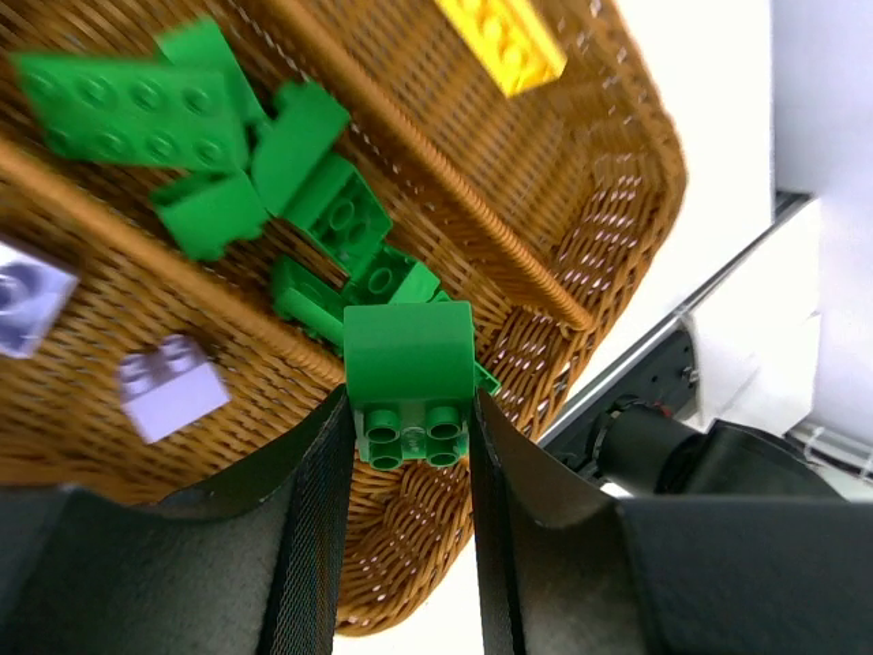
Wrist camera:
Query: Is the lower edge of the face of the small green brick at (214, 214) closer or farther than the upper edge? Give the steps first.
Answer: Normal (right, down, forward): (0.53, 0.32, -0.78)
Result: farther
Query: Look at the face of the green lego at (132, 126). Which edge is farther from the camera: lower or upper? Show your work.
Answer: Normal (right, down, forward): (0.15, 0.54, -0.83)
Result: lower
